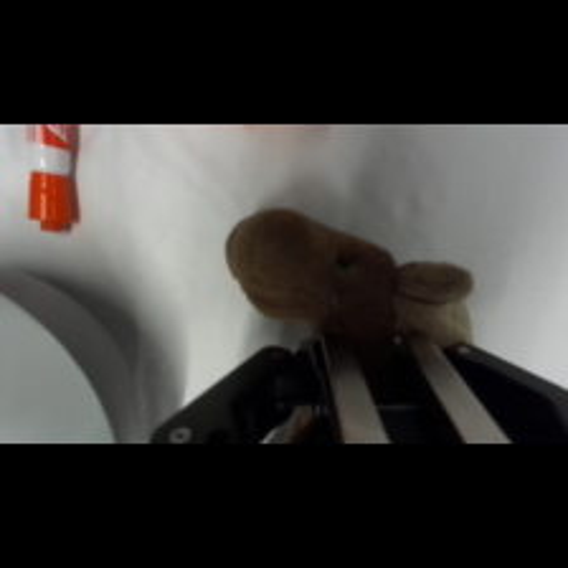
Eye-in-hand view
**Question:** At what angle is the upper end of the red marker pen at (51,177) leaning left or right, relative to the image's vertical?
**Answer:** Left by 1 degree.

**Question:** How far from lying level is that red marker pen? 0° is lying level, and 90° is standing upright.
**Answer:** 4 degrees.

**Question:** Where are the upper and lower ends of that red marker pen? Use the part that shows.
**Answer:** (50,120) and (51,230)

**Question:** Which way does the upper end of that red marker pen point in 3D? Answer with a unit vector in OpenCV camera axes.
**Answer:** [0.16, -0.96, -0.22]

